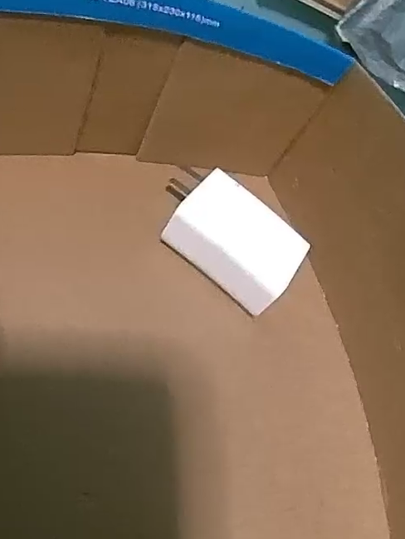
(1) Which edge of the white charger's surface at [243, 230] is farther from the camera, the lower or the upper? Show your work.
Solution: Normal (right, down, forward): (0.41, -0.51, -0.75)
Result: upper
